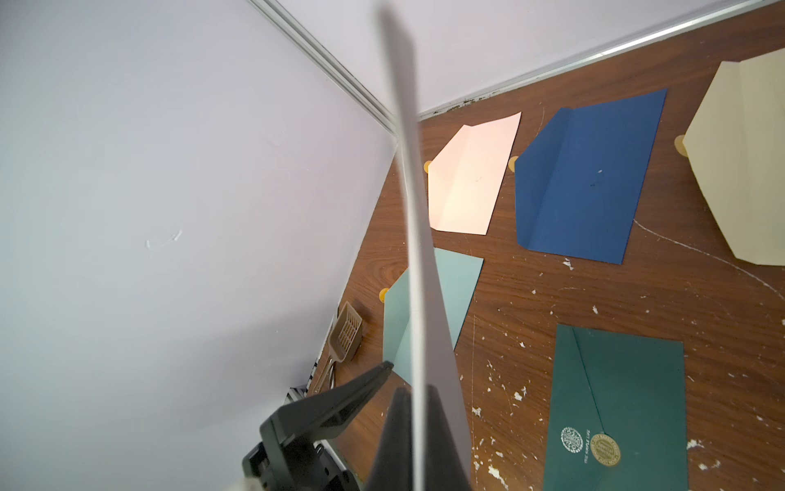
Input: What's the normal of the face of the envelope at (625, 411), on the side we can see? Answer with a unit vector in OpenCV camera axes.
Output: (-0.69, -0.44, -0.57)
